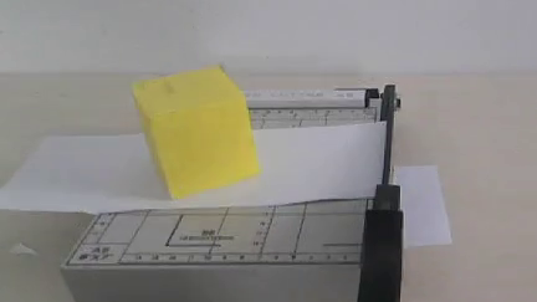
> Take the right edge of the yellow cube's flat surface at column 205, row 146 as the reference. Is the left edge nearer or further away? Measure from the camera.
Nearer
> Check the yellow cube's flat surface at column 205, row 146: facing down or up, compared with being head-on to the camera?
Down
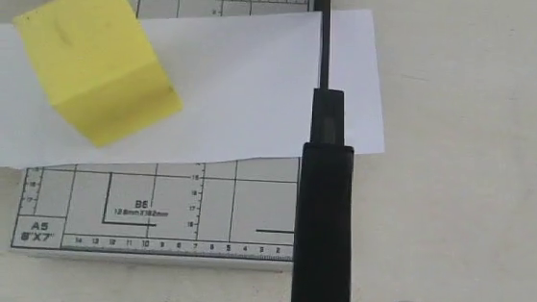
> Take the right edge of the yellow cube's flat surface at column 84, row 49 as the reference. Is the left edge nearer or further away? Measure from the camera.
Further away
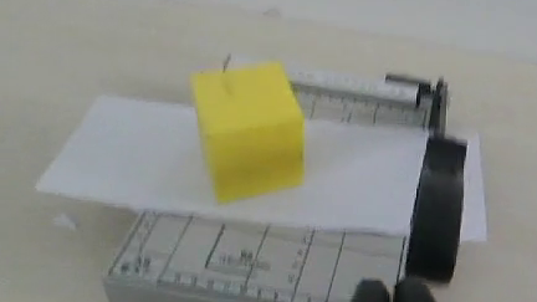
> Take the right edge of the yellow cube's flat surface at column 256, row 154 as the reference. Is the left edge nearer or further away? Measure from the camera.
Nearer
